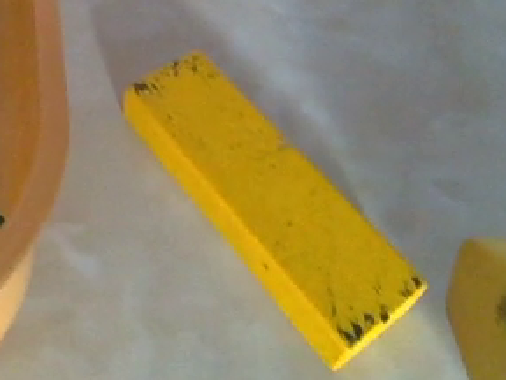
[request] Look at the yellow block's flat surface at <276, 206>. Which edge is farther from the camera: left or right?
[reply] the right edge
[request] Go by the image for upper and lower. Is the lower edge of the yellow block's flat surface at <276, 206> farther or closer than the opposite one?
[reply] closer
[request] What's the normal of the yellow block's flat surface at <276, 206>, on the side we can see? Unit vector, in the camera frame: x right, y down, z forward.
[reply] x=0.18, y=-0.50, z=-0.85
